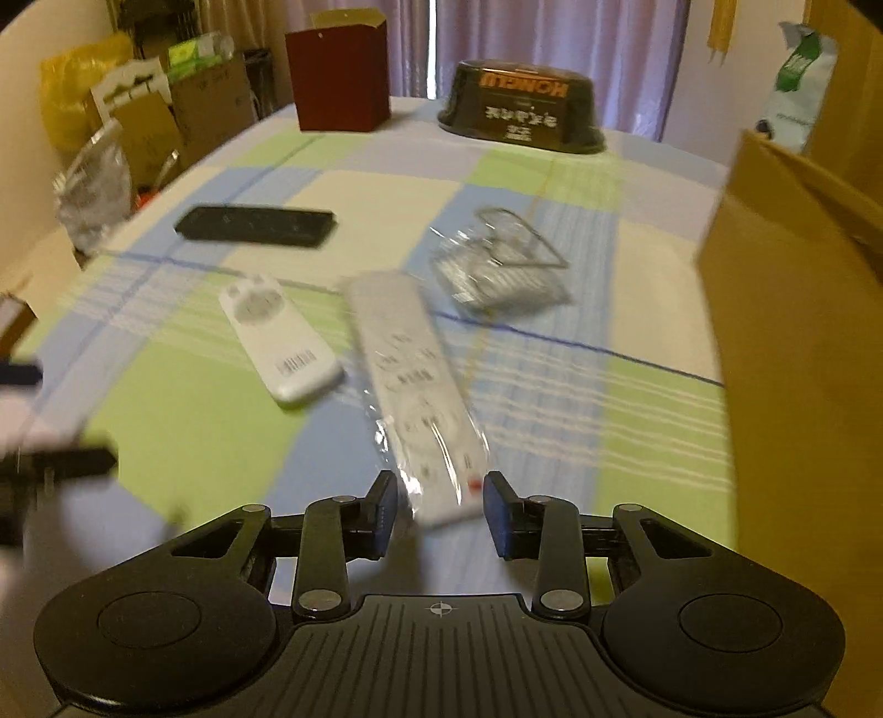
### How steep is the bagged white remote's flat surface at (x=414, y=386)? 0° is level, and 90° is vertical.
7°

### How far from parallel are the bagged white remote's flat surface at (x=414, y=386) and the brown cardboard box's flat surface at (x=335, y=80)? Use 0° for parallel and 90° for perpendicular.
90°

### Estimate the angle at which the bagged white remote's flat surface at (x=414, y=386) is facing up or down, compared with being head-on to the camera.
Up by 32°

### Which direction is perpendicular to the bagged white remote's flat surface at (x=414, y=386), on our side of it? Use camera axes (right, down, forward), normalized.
x=0.11, y=-0.58, z=-0.80

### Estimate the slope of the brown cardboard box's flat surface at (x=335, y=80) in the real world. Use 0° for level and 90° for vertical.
88°

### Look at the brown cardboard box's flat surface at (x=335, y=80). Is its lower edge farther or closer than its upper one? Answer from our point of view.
Farther

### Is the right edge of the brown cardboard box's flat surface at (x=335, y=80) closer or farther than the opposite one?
Closer

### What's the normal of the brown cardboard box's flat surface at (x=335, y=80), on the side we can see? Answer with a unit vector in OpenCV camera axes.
x=-0.22, y=0.78, z=-0.59

